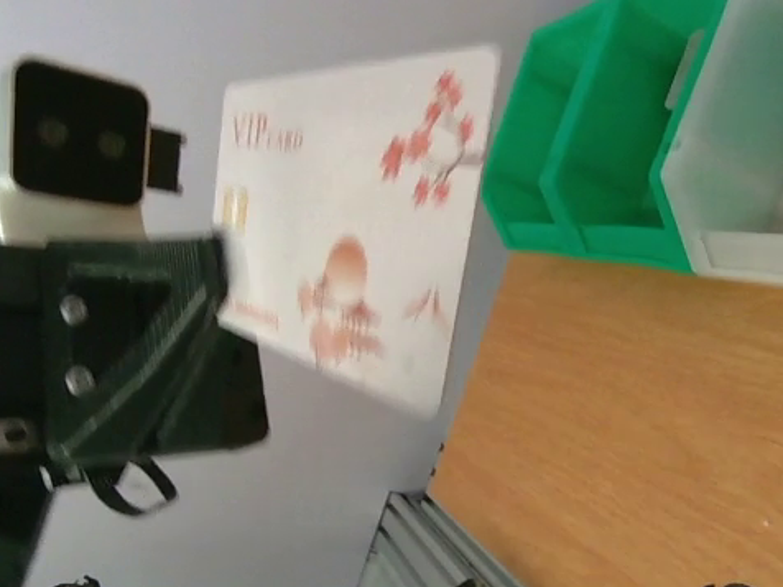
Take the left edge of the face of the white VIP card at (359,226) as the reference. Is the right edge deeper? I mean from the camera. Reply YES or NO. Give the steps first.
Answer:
Normal (right, down, forward): x=-0.77, y=-0.04, z=-0.64
Result: NO
